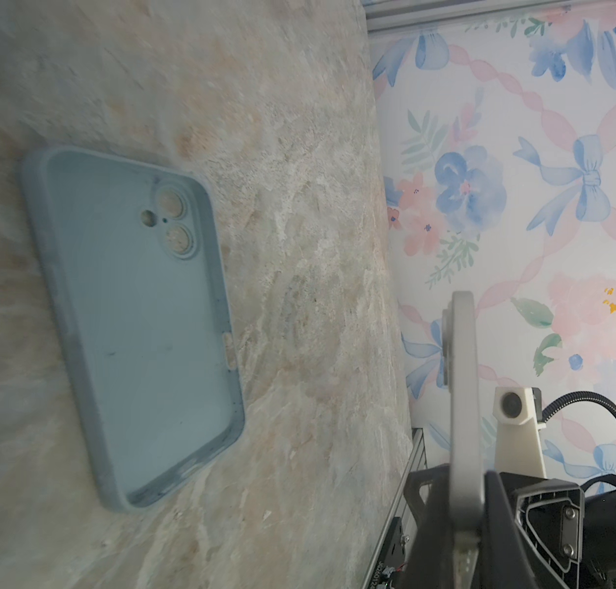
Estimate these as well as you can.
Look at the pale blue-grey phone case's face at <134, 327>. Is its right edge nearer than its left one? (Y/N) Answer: N
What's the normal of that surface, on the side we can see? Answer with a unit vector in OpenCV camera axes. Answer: (0.85, -0.09, -0.52)
